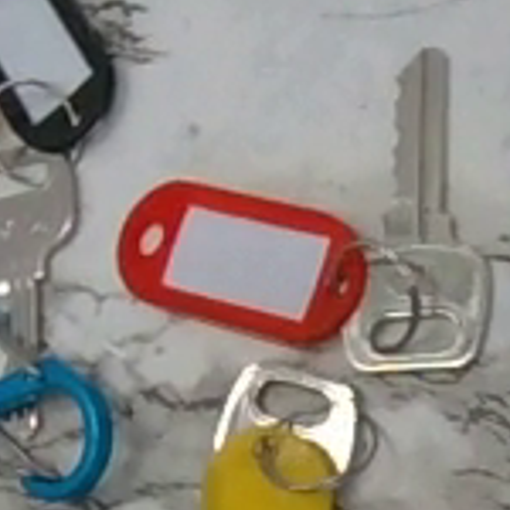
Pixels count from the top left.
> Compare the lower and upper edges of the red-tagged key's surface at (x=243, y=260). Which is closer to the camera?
Lower
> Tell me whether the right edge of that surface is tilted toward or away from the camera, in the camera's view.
Toward
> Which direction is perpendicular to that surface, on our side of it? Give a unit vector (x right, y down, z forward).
(-0.52, -0.35, -0.78)
